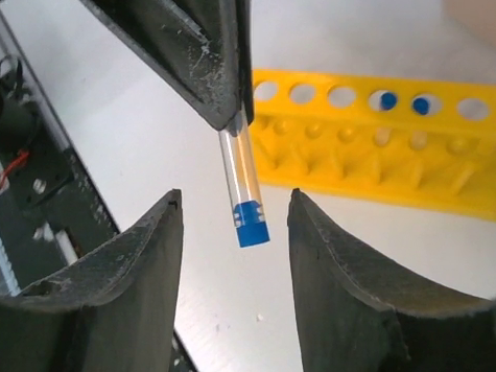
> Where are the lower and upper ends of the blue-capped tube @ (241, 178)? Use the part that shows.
(254, 245) and (229, 112)
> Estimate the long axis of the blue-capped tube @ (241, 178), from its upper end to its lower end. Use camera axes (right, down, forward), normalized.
[0.18, 0.98, -0.09]
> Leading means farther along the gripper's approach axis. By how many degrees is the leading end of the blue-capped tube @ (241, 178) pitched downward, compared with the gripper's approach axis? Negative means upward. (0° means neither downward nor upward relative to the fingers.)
-29
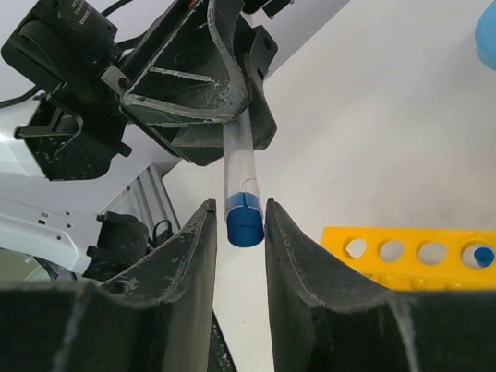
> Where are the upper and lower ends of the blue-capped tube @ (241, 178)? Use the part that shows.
(235, 111) and (246, 246)
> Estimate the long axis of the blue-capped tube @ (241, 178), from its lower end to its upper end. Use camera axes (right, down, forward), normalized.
[-0.07, -0.69, 0.72]
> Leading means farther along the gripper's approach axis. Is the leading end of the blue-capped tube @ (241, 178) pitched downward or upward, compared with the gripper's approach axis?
down
